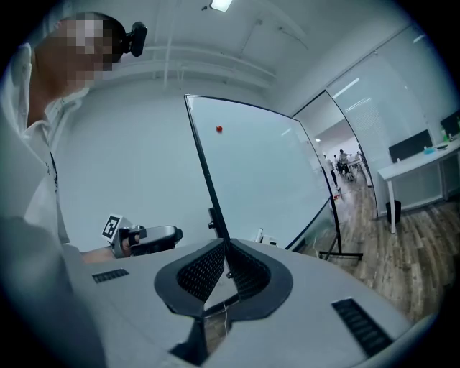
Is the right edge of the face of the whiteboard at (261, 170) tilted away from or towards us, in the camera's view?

Away

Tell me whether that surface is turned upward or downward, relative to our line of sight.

Up

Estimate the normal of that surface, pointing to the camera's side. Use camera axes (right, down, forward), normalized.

x=0.43, y=-0.26, z=-0.87

